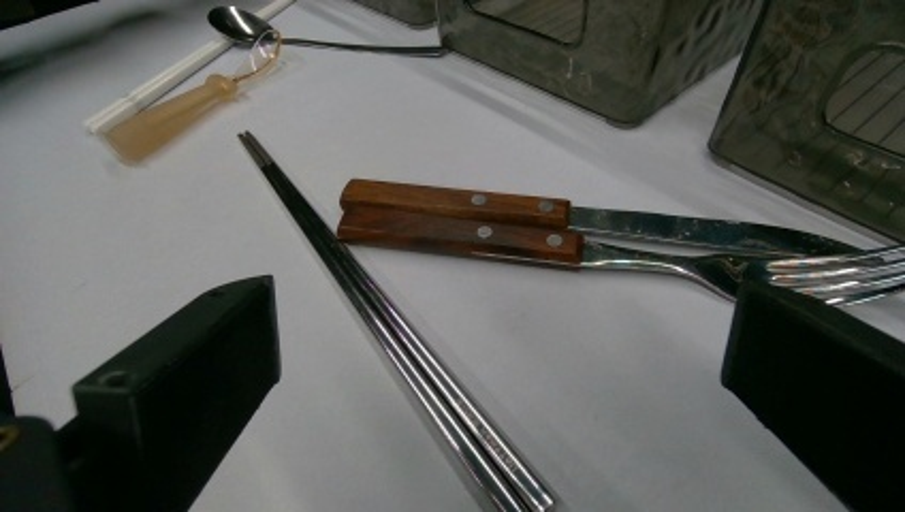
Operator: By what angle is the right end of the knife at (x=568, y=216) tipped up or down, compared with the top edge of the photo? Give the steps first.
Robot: Ends: right (x=856, y=251); left (x=341, y=189)
Result: 7 degrees down
